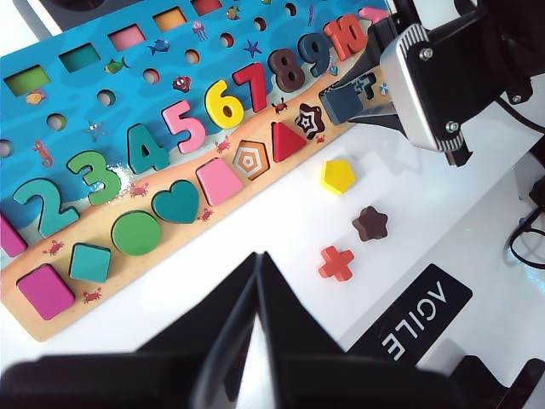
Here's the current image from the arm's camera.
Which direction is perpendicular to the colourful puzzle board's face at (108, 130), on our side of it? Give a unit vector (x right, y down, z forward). x=0.44, y=-0.05, z=-0.90
